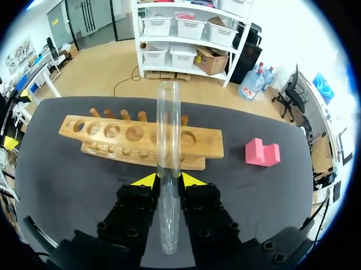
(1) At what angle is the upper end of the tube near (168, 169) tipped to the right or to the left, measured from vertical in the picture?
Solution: 0 degrees.
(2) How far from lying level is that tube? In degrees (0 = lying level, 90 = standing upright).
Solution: 23 degrees.
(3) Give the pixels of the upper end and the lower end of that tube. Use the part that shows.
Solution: (169, 82) and (169, 254)
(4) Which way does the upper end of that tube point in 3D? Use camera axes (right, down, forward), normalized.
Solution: (0.00, -1.00, 0.07)
